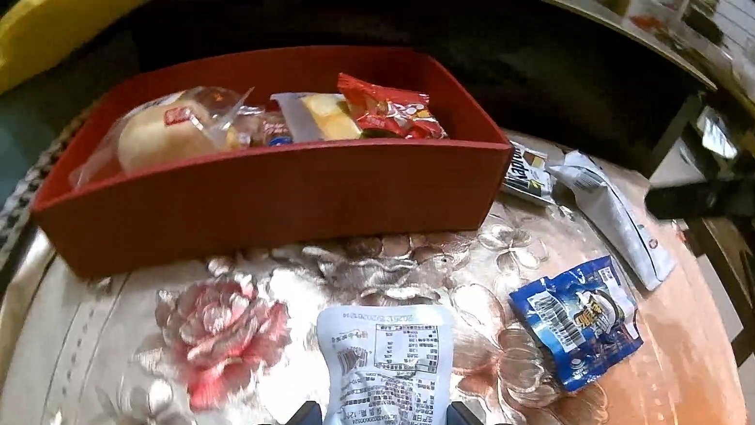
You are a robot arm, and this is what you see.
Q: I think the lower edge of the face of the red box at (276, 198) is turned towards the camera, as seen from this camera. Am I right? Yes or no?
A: no
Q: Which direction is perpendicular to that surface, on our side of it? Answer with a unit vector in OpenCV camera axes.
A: x=0.20, y=0.67, z=-0.72
